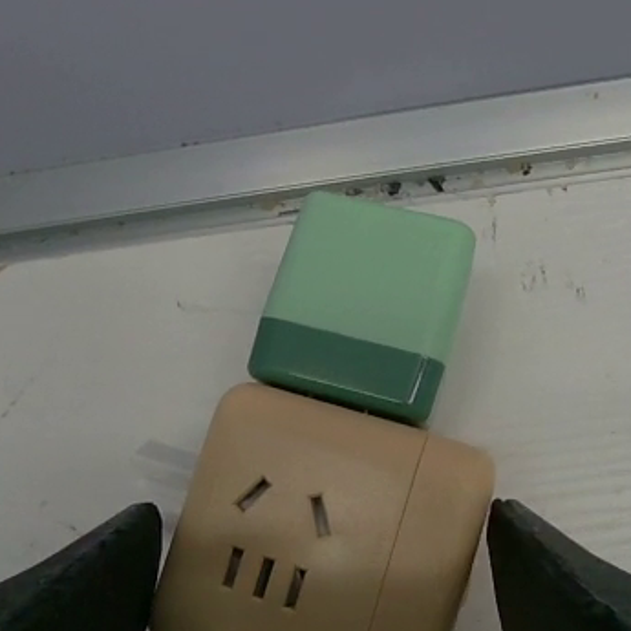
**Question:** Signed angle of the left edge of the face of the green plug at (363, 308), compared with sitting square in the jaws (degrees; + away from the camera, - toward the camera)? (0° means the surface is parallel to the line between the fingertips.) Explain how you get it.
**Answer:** Normal (right, down, forward): (-0.16, -0.34, -0.93)
Line between the fingertips: (1.00, 0.00, -0.06)
Result: 6

